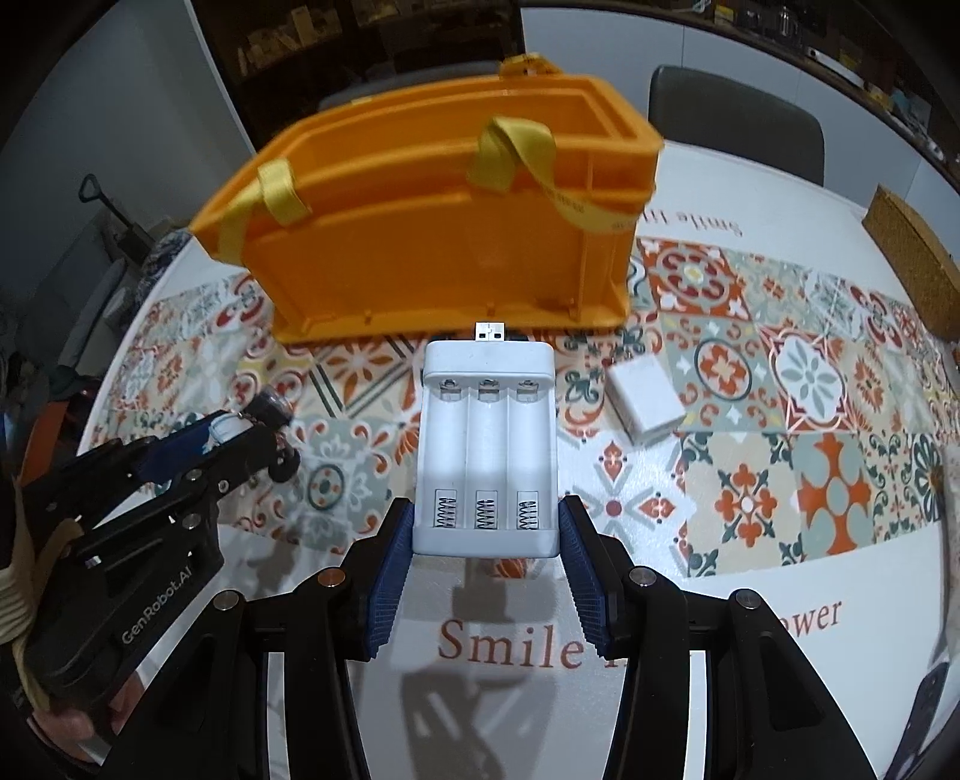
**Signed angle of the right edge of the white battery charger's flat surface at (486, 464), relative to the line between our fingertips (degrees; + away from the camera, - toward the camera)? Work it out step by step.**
Normal (right, down, forward): [-0.04, -0.43, -0.90]
Line between the fingertips: [1.00, 0.00, -0.01]
Result: -2

